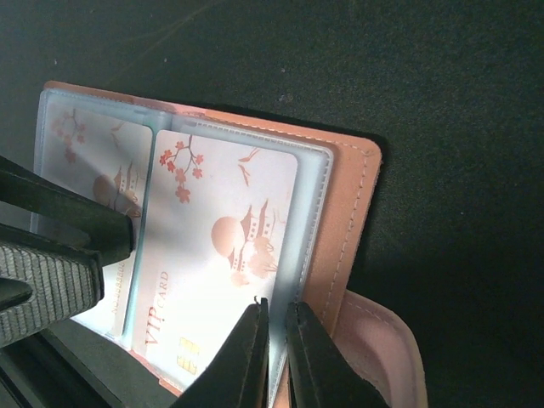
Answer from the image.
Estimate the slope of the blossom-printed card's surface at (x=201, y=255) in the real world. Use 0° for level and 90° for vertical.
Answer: 3°
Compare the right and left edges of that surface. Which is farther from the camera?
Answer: Left
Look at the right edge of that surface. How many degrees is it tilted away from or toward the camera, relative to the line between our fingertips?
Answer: Toward by 26°
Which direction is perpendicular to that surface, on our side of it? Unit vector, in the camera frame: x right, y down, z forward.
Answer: [-0.45, 0.07, -0.89]
